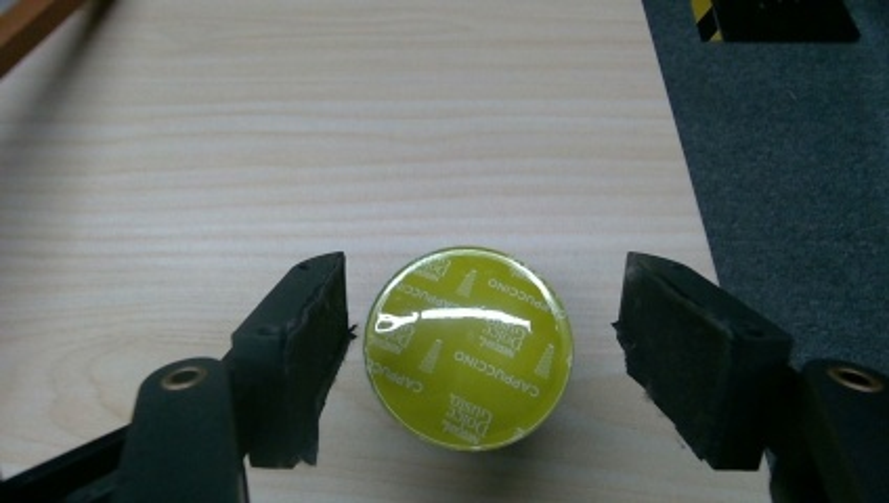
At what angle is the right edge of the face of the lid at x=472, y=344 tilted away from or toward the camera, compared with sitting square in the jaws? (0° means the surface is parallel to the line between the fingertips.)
toward the camera by 4°
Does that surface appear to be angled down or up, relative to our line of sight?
up
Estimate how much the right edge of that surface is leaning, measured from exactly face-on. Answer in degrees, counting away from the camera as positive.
0
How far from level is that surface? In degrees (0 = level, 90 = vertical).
2°
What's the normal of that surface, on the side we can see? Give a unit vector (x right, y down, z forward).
[-0.06, -0.42, -0.90]
